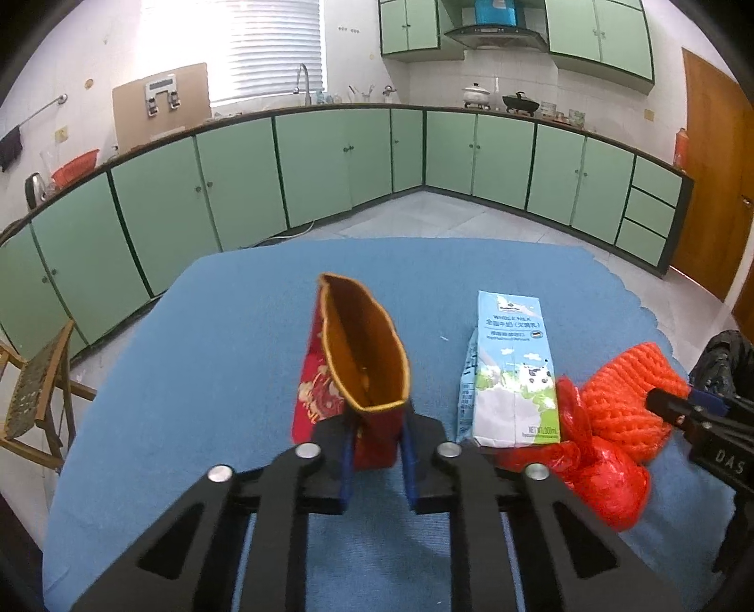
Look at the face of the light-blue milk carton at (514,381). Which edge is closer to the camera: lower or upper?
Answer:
The lower edge
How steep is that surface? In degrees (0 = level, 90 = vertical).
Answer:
6 deg
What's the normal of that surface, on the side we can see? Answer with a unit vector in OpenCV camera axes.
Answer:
(-0.15, -0.79, -0.59)
